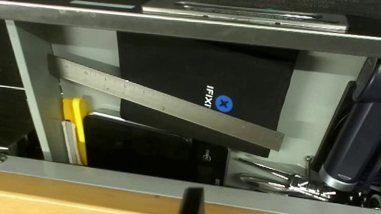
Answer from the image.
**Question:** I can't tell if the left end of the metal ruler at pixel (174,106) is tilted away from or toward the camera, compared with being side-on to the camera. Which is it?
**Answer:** away from the camera

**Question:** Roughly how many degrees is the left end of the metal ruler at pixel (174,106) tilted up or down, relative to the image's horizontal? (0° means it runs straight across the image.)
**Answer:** 19° up

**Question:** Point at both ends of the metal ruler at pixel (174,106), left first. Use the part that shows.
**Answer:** (50,64) and (281,143)

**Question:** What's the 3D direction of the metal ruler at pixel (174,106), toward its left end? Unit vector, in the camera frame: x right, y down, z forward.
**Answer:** x=-0.90, y=-0.29, z=0.33

